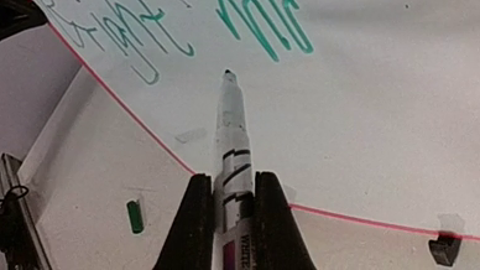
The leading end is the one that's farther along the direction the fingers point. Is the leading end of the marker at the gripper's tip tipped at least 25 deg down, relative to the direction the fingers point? No.
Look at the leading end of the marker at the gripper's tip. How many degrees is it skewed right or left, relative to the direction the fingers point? 2 deg left.
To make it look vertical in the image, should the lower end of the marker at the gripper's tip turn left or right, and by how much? Turn it 3 deg left.
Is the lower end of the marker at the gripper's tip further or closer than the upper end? Closer.
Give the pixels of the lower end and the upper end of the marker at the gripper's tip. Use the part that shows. (x=239, y=269) and (x=229, y=71)
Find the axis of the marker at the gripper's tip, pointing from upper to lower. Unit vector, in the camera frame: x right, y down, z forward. [0.04, 0.52, -0.85]
